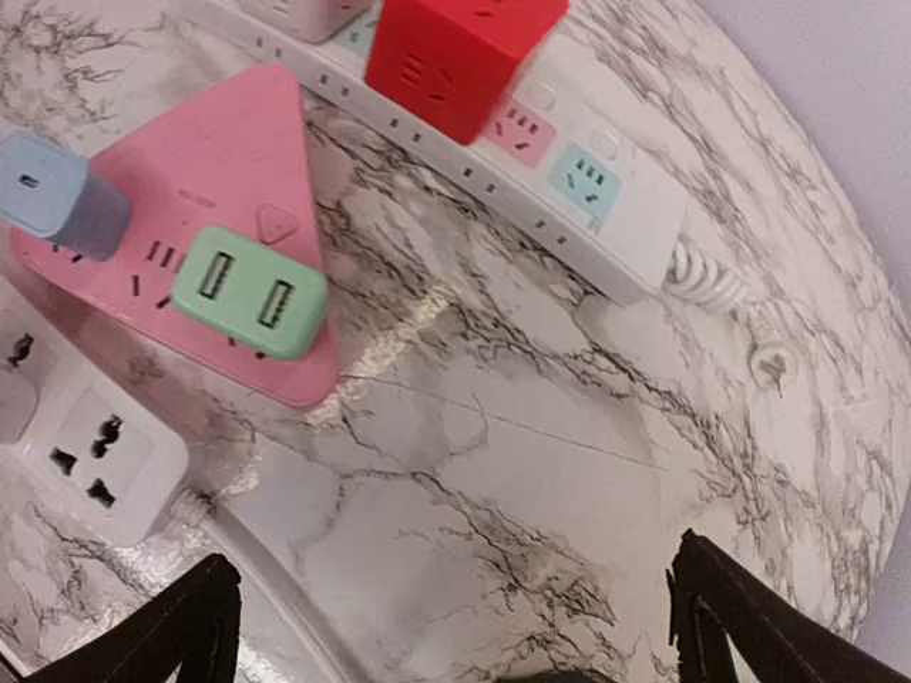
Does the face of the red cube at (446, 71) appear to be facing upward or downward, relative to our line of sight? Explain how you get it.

Normal (right, down, forward): (-0.46, 0.82, -0.33)
Result: Down

